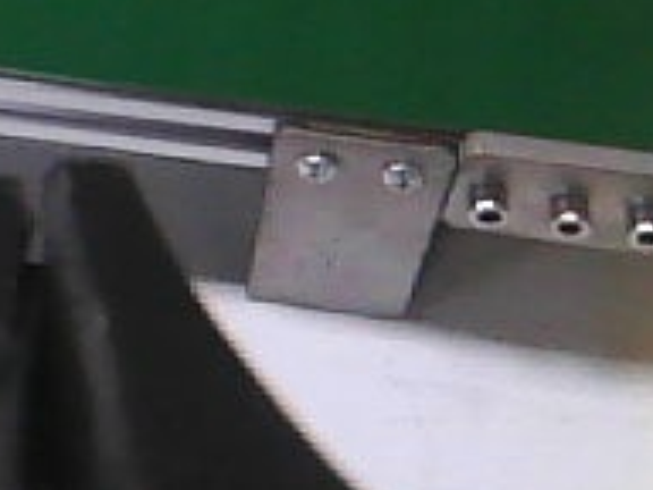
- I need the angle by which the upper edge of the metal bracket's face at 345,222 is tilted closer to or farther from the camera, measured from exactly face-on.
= 60° closer
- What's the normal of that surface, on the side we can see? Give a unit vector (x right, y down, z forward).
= x=-0.07, y=0.87, z=-0.48
